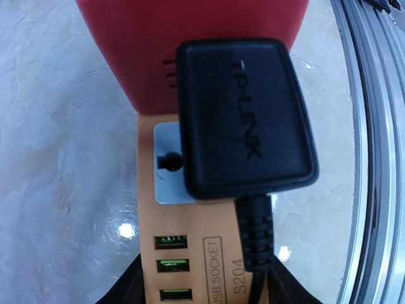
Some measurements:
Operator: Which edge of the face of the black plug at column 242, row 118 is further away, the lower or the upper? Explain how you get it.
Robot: Normal (right, down, forward): (-0.01, -0.15, -0.99)
Result: the upper edge
